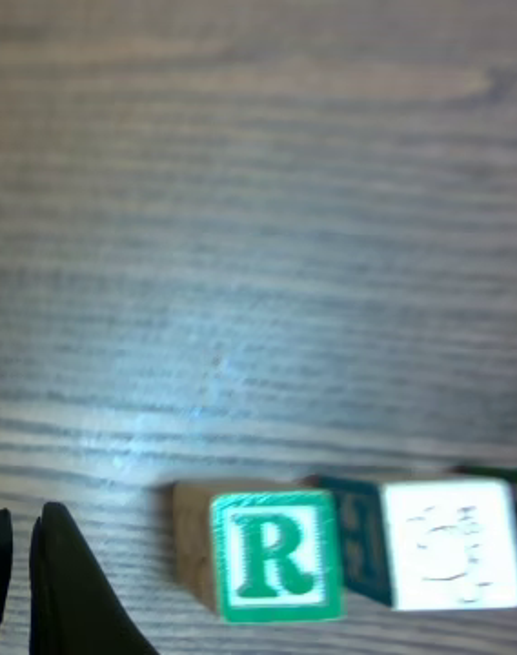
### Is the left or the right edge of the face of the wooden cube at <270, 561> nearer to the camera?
Left.

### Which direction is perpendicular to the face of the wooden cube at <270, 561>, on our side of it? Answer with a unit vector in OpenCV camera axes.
[0.40, -0.17, -0.90]

